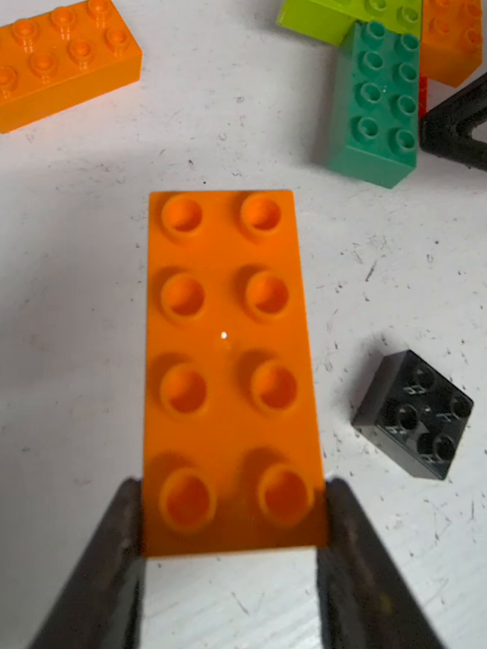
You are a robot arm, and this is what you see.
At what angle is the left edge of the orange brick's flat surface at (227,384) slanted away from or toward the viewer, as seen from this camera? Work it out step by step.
Normal (right, down, forward): x=0.10, y=-0.24, z=-0.97
Result: 4 degrees toward
